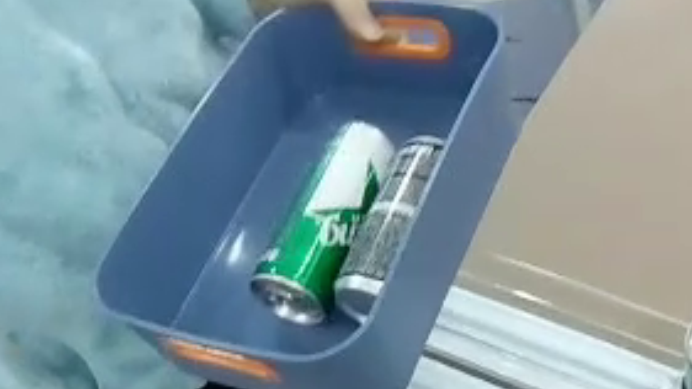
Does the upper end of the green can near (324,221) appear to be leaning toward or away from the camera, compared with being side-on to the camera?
Away from the camera.
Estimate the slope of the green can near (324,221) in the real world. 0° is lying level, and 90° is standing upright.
4°.
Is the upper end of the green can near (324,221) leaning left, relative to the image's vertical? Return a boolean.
False
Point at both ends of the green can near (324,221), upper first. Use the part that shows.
(373,127) and (278,317)
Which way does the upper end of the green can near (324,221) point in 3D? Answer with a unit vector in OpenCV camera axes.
x=0.40, y=-0.82, z=0.41
